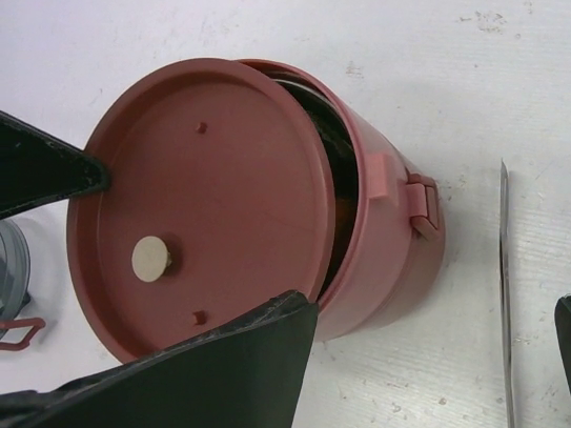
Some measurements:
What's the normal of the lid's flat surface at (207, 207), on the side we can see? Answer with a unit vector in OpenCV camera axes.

[-0.57, -0.07, -0.82]

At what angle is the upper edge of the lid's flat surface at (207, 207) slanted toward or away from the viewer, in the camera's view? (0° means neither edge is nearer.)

Away by 6 degrees.

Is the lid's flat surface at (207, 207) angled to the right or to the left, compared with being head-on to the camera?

Left.

